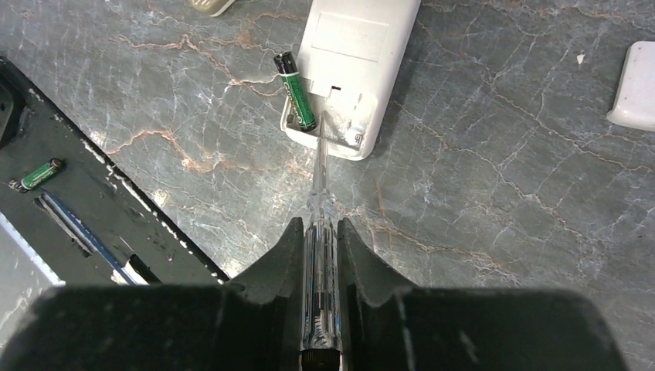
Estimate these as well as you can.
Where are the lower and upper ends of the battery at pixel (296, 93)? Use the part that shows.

(310, 130) and (281, 52)

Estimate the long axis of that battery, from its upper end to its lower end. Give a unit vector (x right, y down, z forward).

[0.32, 0.84, 0.44]

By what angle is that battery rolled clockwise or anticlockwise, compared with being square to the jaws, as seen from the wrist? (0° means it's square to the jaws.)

20 degrees anticlockwise

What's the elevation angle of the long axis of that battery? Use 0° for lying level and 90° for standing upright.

26 degrees

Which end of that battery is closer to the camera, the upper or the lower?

the upper end

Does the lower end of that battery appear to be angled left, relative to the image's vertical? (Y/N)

N

